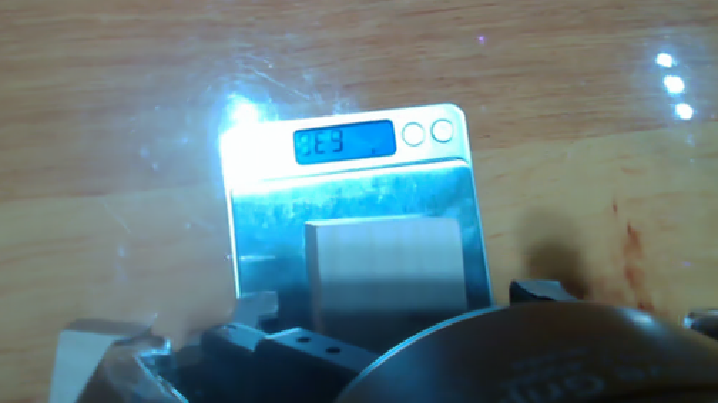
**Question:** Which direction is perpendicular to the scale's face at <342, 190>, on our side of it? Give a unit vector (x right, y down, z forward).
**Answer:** [0.12, -0.10, -0.99]

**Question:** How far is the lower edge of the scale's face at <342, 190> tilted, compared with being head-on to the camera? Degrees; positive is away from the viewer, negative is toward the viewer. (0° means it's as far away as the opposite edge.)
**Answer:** -7

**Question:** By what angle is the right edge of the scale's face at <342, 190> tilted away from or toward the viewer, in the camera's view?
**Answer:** Away by 5 degrees.

